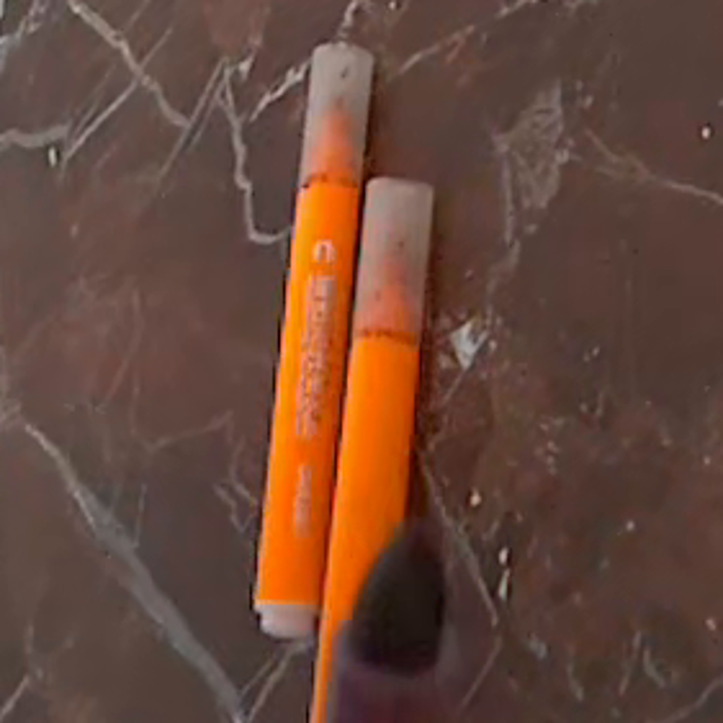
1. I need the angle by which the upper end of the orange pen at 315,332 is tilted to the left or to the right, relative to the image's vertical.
6 degrees to the right
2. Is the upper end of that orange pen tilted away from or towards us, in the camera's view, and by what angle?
19 degrees away from us
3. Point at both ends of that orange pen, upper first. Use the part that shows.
345,44 and 284,637
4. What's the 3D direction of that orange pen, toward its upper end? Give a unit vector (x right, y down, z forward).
x=0.09, y=-0.95, z=0.31
